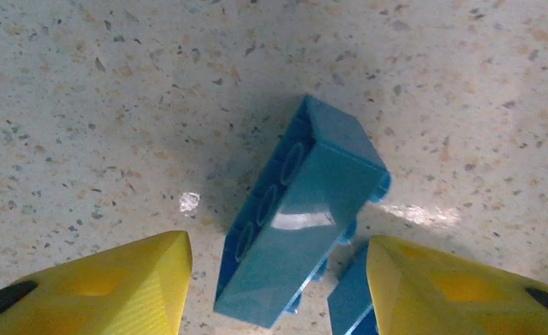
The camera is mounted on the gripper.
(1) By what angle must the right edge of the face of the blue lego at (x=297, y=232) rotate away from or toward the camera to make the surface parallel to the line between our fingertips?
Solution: turn it away from the camera by 2°
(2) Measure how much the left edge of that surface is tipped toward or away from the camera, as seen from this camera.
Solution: 0°
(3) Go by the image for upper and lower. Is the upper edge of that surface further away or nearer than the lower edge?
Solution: nearer
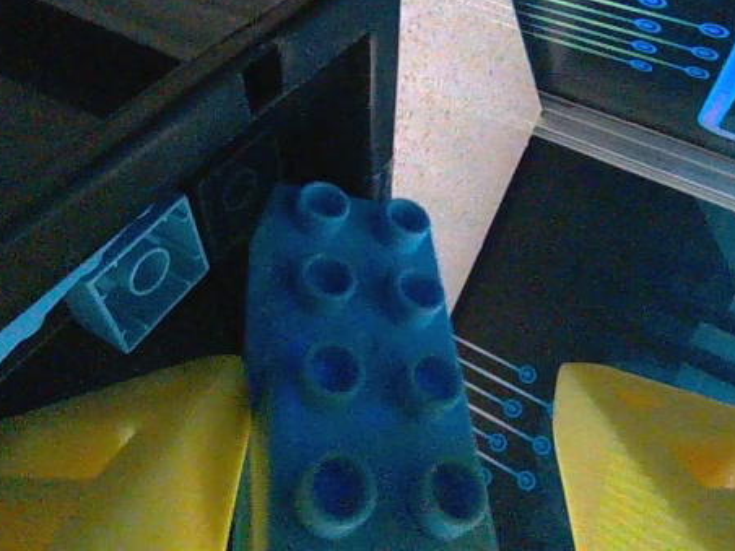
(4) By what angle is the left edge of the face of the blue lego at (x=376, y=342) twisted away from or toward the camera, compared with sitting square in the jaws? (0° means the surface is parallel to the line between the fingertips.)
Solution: toward by 14°
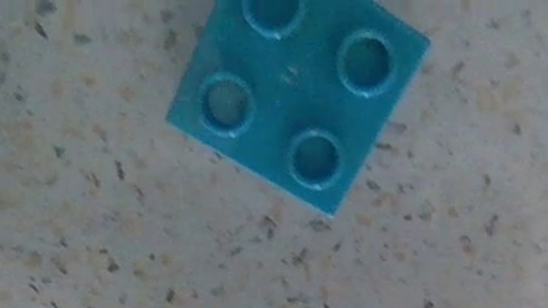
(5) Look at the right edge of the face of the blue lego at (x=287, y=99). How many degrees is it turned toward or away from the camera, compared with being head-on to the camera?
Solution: toward by 2°
